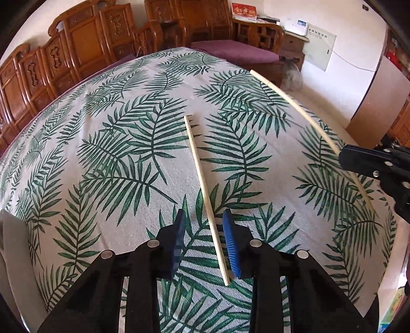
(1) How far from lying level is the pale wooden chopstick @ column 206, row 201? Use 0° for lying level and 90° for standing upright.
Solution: 1°
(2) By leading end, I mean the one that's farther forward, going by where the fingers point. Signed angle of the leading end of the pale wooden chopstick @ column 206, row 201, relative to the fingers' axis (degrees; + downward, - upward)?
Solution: -44
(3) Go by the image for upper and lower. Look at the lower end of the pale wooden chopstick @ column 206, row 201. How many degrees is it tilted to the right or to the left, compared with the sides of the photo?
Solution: 14° right
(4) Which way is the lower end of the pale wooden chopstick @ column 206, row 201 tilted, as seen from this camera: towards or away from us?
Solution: towards
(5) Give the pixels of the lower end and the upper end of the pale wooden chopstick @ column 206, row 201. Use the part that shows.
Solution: column 227, row 285 and column 186, row 115
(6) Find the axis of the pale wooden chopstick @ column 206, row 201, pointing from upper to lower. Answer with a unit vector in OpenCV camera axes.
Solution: (0.22, 0.81, -0.54)
